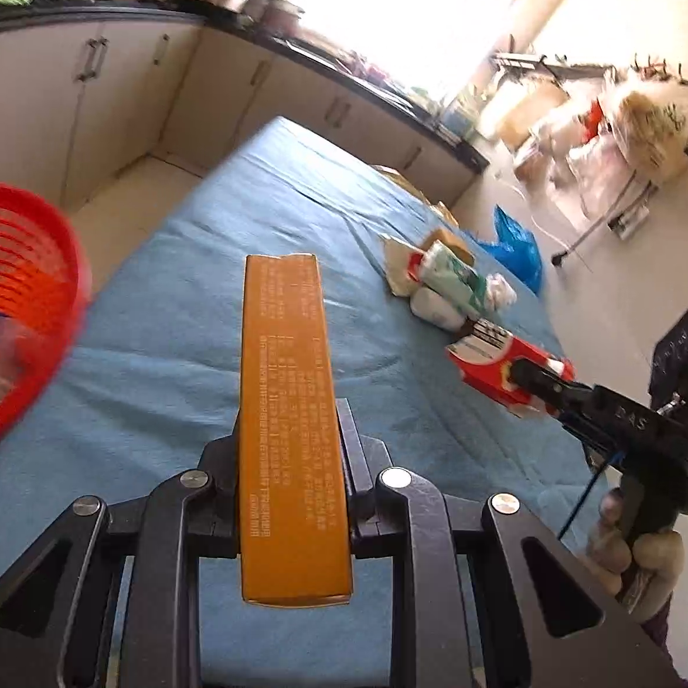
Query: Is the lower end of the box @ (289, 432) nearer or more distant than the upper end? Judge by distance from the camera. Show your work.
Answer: Ends: lower (299, 607); upper (281, 254)
Axis, upper to lower (right, down, forward): x=0.13, y=0.83, z=-0.54
Result: Nearer.
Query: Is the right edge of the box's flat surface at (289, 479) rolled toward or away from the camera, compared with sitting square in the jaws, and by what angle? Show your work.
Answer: Normal (right, down, forward): x=0.16, y=-0.56, z=-0.81
Line between the fingertips: x=0.99, y=0.00, z=0.15
Result: 2° away.
